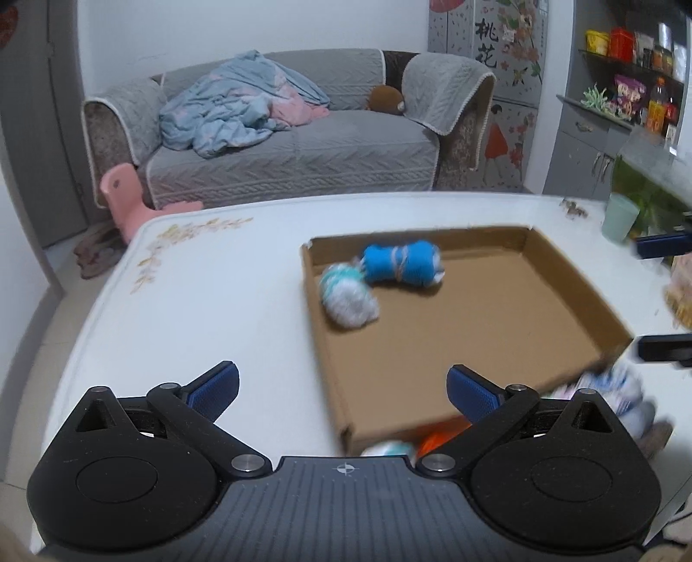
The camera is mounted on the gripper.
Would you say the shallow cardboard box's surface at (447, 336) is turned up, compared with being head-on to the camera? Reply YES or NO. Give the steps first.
Normal (right, down, forward): x=0.01, y=-0.76, z=-0.65
Result: YES
